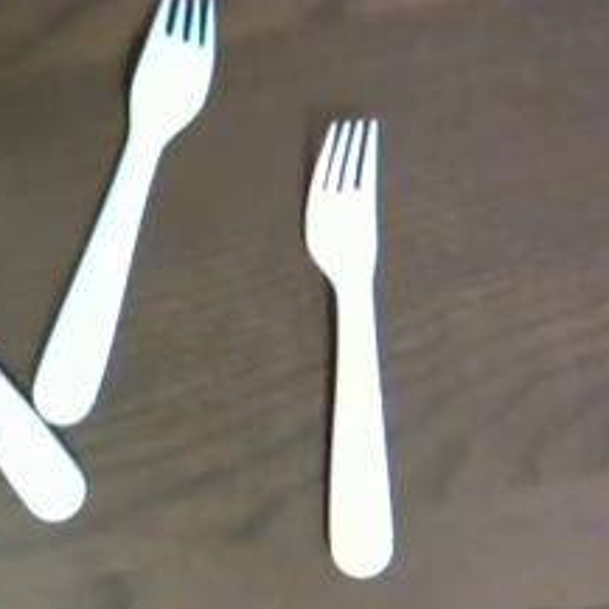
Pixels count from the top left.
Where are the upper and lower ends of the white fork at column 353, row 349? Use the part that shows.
column 339, row 123 and column 366, row 576

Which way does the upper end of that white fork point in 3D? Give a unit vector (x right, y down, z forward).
x=-0.07, y=-1.00, z=0.01

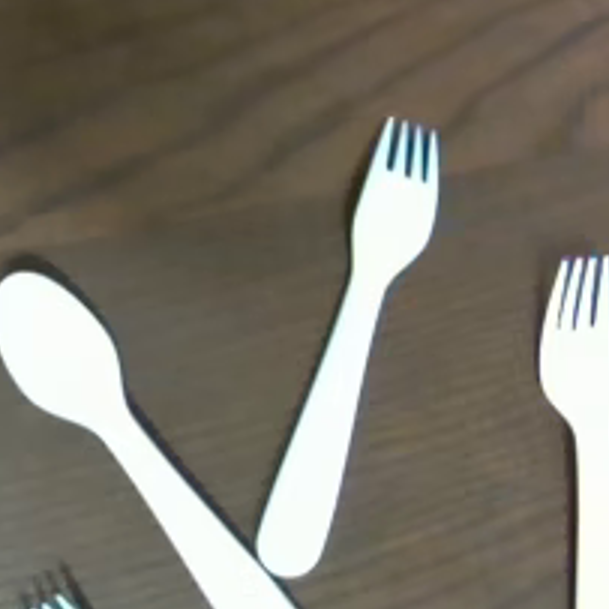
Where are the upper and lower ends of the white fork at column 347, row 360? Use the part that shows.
column 420, row 125 and column 279, row 576

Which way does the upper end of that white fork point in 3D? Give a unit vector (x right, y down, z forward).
x=0.26, y=-0.93, z=0.26

